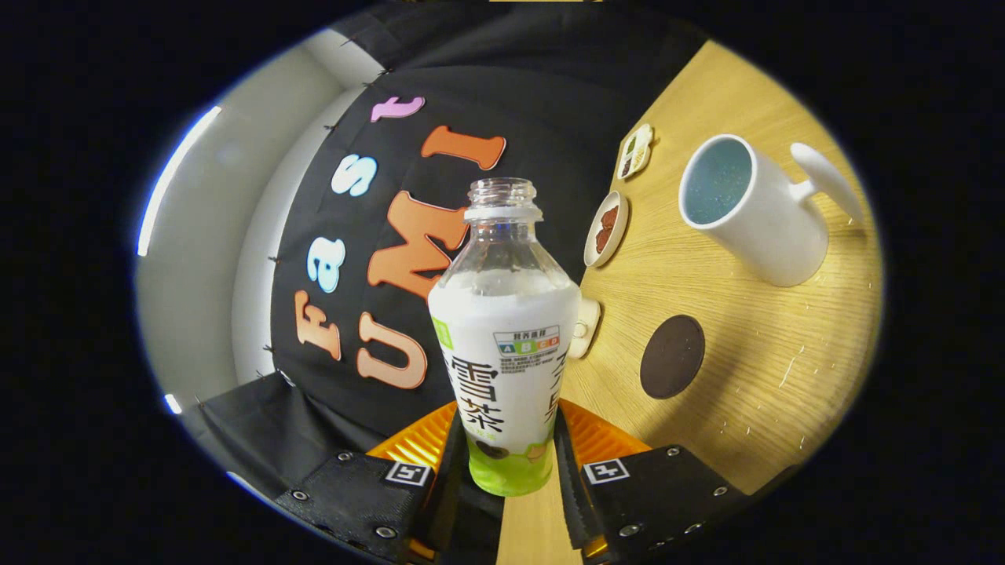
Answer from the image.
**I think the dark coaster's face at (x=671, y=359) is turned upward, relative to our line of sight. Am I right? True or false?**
True.

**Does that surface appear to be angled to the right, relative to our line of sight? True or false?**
False.

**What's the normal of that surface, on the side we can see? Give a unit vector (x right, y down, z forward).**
(-0.93, -0.37, 0.01)

